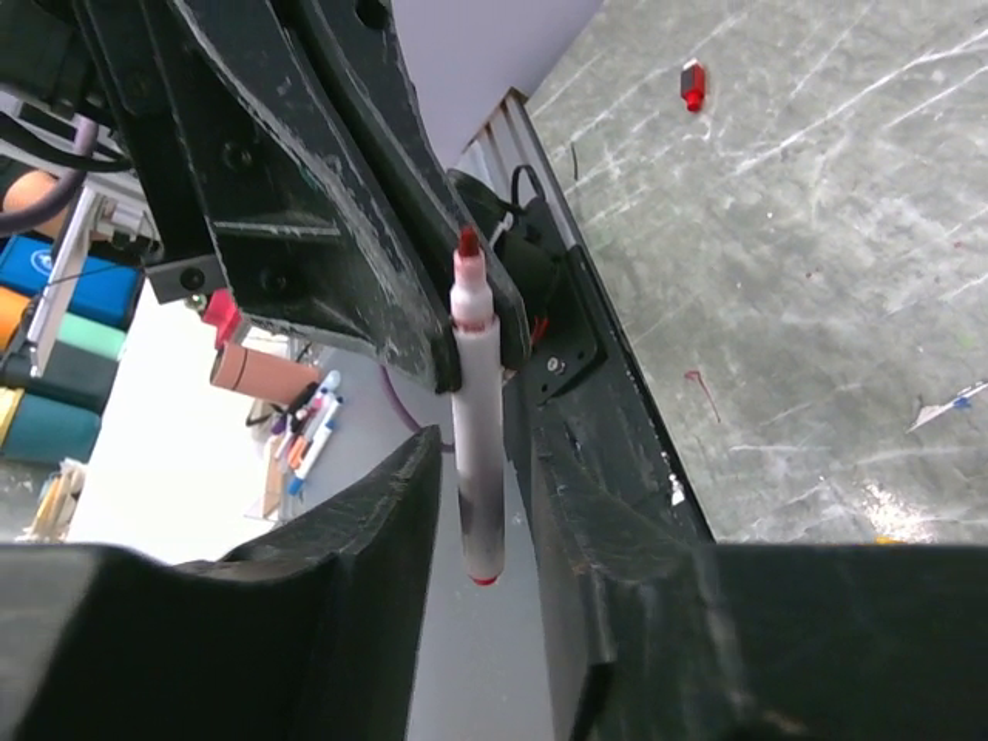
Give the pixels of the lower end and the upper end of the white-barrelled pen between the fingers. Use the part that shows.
column 485, row 584 and column 470, row 227

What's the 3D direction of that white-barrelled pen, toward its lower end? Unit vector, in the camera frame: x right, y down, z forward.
(0.02, 0.81, 0.59)

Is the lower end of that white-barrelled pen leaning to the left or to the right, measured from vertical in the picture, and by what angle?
Right by 2°.

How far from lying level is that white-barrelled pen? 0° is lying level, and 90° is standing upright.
36°.

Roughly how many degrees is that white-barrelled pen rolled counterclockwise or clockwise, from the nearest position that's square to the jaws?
0°.

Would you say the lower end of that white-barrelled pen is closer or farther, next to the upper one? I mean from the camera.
Farther.

